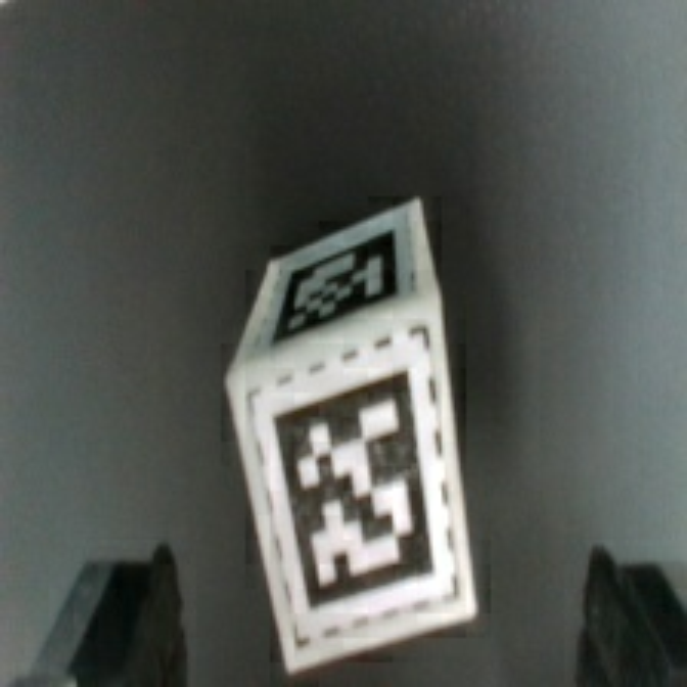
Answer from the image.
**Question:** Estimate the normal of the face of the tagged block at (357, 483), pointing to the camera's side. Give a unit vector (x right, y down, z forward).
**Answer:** (-0.06, 0.37, -0.93)

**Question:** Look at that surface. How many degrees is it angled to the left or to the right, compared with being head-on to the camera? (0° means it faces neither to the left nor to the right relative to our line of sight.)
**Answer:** Left by 2 deg

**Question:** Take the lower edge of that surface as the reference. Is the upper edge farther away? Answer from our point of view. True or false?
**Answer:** False

